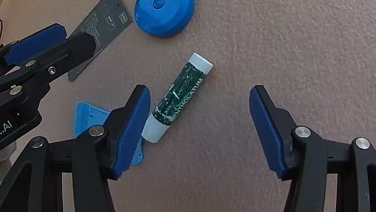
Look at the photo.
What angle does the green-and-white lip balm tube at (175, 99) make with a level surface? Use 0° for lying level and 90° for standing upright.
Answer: 2°
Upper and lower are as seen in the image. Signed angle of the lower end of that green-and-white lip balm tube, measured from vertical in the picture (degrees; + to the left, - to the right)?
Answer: 35
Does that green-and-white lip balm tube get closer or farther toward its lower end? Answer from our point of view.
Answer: farther
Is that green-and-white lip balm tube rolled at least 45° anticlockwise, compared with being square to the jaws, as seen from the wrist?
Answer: no
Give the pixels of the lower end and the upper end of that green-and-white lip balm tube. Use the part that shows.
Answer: (146, 141) and (203, 57)
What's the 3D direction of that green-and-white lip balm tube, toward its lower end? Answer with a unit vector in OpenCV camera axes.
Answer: (-0.55, 0.79, 0.29)
